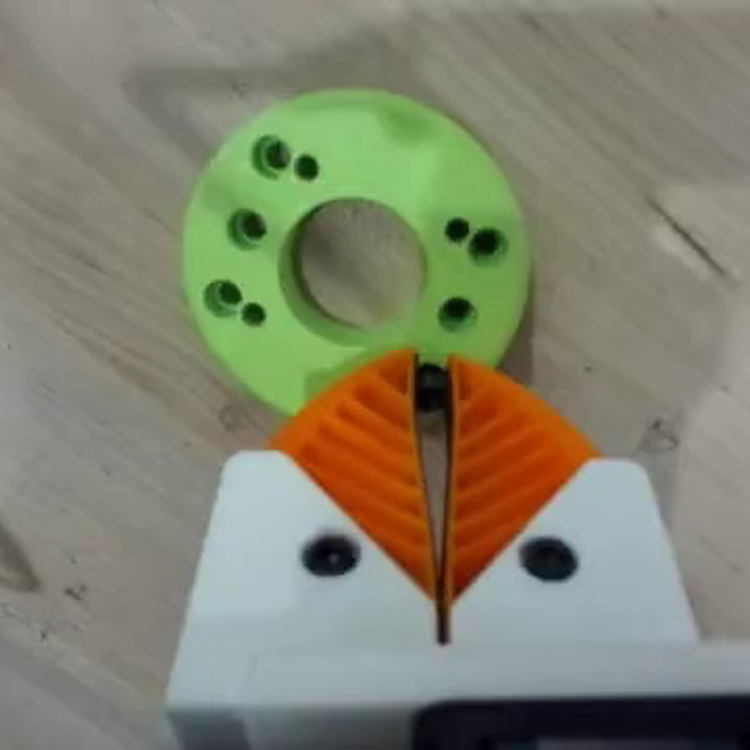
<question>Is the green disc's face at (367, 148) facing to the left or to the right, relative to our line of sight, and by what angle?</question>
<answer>left by 6°</answer>
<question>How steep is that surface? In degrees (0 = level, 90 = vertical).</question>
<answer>1°</answer>
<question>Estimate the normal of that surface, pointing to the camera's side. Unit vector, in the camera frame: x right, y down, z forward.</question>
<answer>[-0.09, 0.30, -0.95]</answer>
